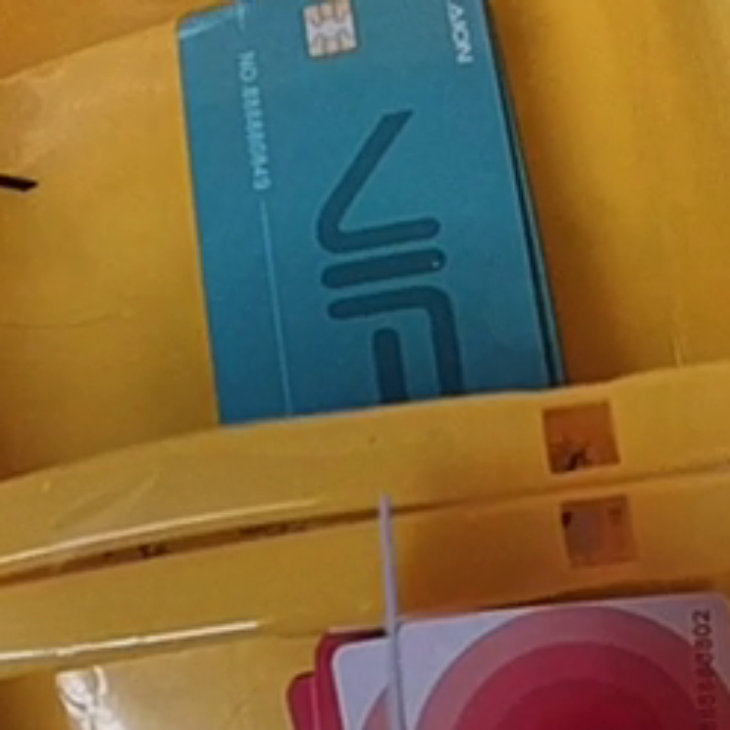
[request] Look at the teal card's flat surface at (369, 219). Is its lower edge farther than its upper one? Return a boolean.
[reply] false
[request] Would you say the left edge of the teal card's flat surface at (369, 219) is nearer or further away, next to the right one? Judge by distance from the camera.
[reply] further away
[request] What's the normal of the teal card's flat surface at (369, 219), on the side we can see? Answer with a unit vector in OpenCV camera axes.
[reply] [-0.18, -0.15, -0.97]
